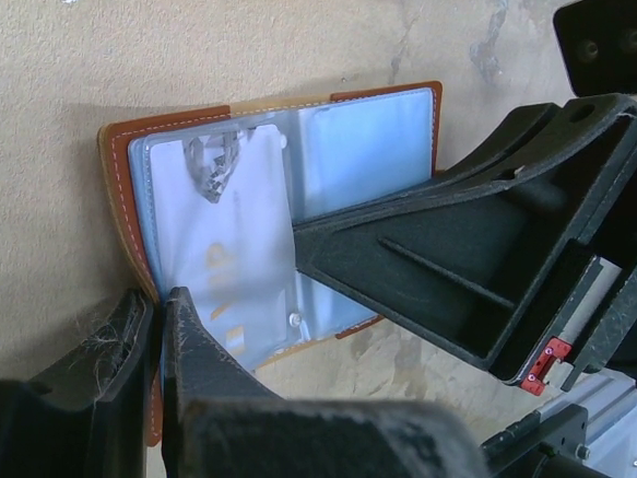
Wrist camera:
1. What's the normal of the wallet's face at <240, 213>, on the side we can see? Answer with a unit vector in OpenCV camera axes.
[0.70, 0.19, -0.69]
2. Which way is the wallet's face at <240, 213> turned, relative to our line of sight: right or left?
right
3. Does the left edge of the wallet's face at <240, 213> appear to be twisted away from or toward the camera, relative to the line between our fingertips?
toward the camera
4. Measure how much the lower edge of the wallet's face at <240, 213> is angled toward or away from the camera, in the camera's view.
away from the camera by 11 degrees
